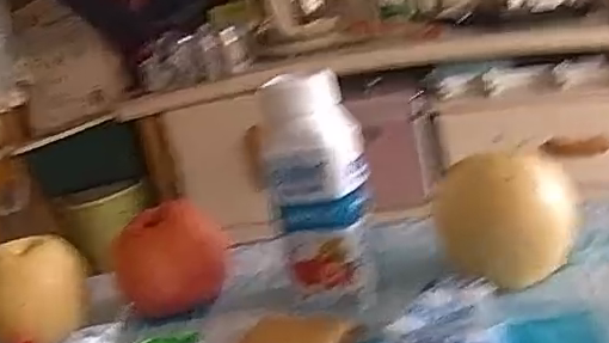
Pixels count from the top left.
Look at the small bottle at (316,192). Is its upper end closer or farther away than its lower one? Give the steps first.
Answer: Ends: upper (299,73); lower (330,312)
Axis, lower to upper (right, down, forward): [-0.12, -0.98, -0.16]
Result: closer
